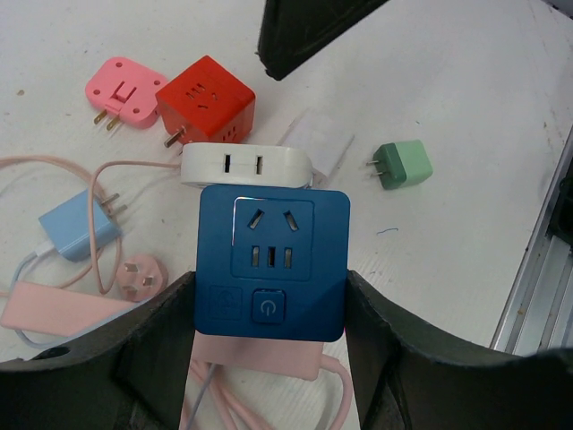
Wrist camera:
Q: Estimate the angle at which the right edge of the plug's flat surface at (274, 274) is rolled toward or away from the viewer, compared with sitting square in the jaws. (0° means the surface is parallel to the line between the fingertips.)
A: toward by 4°
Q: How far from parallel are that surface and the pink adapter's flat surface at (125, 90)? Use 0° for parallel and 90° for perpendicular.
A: 17°
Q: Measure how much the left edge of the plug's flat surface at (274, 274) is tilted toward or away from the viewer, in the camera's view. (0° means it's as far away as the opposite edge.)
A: away by 6°
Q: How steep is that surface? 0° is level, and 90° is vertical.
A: 18°
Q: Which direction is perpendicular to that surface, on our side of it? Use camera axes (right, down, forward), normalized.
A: x=-0.07, y=-0.11, z=-0.99
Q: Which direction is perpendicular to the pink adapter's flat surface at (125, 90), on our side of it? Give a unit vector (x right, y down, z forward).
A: x=0.15, y=-0.30, z=-0.94
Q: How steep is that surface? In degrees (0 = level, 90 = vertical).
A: 1°
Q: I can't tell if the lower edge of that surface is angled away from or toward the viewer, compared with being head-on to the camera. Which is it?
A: toward
